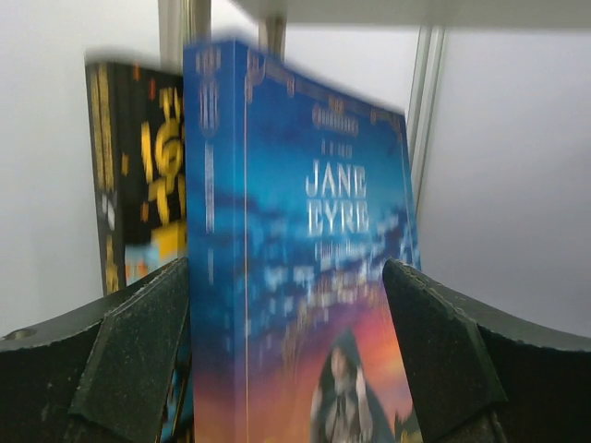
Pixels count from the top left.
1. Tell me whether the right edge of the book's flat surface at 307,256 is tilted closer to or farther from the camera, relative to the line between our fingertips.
farther
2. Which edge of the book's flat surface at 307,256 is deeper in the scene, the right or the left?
right
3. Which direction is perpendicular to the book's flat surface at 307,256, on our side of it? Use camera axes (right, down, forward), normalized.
[0.71, -0.02, -0.70]
